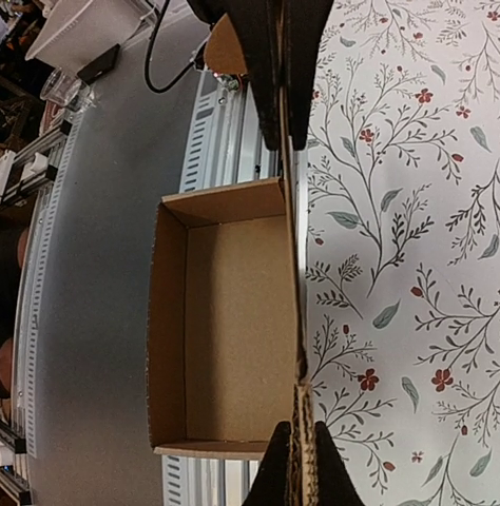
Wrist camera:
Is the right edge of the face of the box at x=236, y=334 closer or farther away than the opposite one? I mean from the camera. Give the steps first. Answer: Normal (right, down, forward): [-0.23, -0.35, -0.91]
Result: Closer
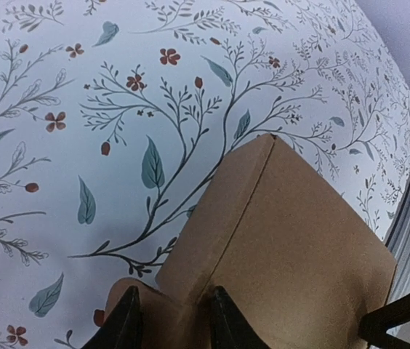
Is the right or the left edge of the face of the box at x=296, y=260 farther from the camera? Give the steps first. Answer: Normal (right, down, forward): [0.40, -0.20, -0.89]
Result: The right edge
